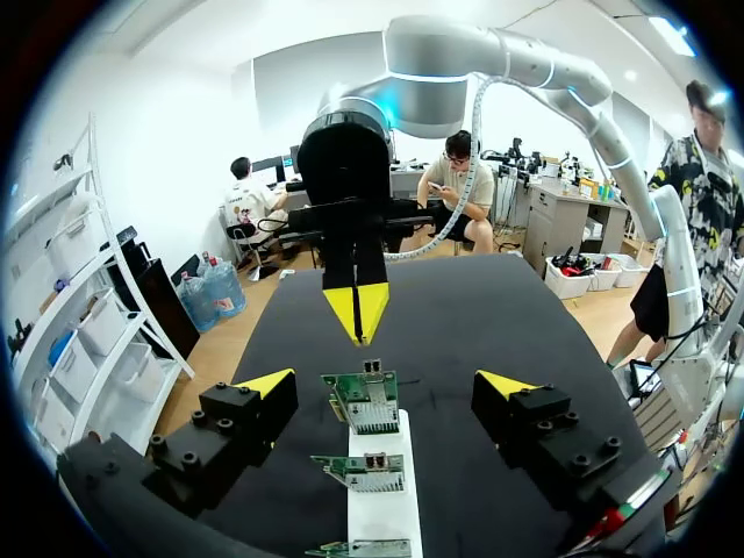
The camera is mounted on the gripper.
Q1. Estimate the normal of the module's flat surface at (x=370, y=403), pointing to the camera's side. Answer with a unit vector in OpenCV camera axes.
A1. (0.02, 0.52, -0.85)

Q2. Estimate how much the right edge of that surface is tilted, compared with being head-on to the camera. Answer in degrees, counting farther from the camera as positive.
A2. 2

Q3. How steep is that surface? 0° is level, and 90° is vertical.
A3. 89 degrees.

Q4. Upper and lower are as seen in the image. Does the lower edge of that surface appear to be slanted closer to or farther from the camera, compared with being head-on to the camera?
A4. Farther from the camera.

